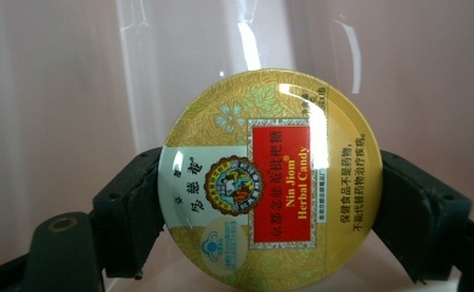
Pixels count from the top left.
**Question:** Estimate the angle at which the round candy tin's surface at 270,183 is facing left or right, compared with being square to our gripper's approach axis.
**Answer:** right by 1°

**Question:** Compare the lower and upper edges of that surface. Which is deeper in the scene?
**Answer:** the lower edge

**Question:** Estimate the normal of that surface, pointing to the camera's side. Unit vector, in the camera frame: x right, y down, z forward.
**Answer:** x=0.00, y=0.07, z=-1.00

